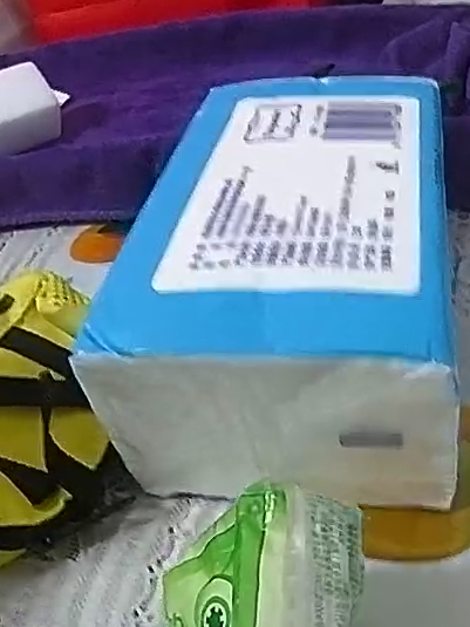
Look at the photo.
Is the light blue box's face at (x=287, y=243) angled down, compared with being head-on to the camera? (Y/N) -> N
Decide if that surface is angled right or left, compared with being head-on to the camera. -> left
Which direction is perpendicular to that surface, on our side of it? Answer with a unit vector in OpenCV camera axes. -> [-0.17, -0.75, -0.64]
